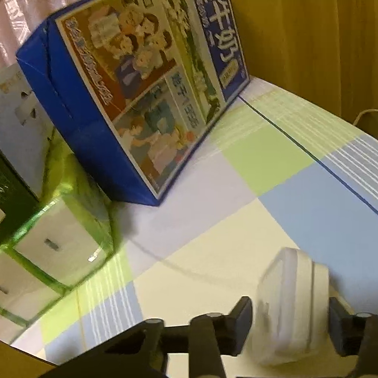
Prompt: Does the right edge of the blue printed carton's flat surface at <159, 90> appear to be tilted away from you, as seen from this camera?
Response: Yes.

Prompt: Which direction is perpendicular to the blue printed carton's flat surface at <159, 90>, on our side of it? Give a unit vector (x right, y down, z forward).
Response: [0.79, 0.08, -0.60]

